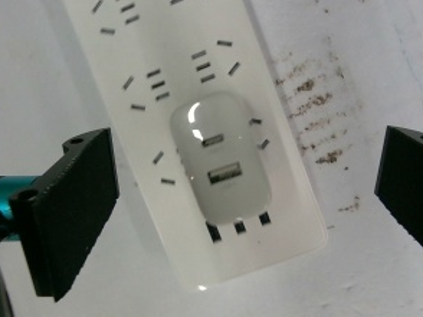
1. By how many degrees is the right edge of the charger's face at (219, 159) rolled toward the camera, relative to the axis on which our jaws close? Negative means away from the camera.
4
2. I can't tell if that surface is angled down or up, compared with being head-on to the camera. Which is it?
Down.
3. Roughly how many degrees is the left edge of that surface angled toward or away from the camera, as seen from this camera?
Away from the camera by 2°.
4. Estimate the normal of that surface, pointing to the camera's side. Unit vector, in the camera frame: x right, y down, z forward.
(-0.07, 0.16, -0.99)
